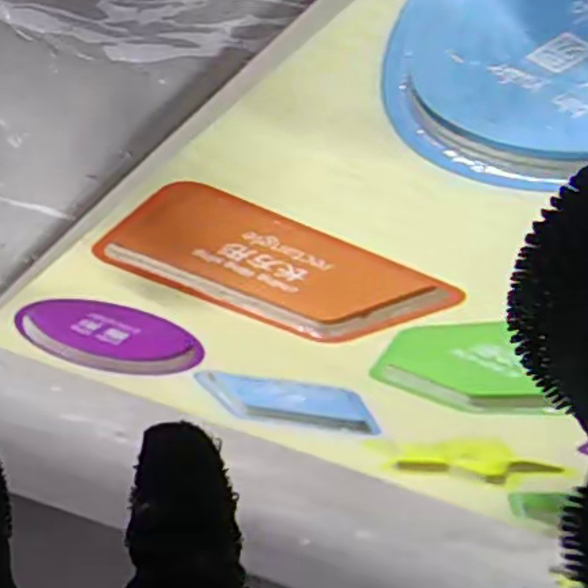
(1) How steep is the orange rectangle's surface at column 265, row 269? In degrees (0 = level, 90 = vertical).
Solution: 0 degrees
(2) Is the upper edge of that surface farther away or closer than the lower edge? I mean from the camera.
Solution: Closer
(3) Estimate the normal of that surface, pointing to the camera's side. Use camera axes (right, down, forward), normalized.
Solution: (-0.08, 0.89, -0.44)
